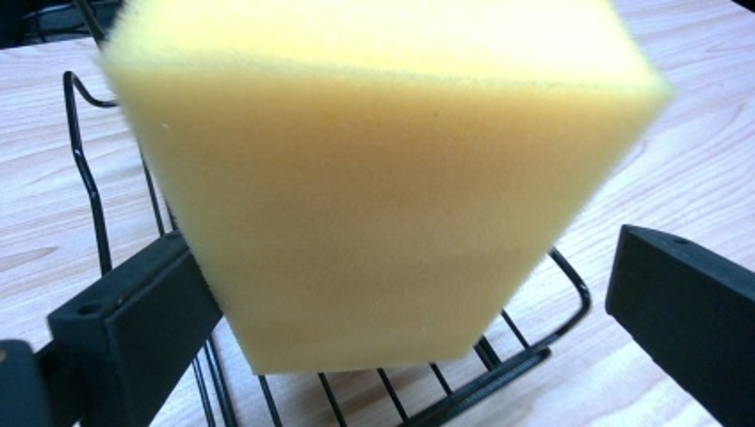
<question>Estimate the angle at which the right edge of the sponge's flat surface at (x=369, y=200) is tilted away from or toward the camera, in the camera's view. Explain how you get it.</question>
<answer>Normal (right, down, forward): (0.09, 0.78, -0.62)
Result: 7° away.</answer>
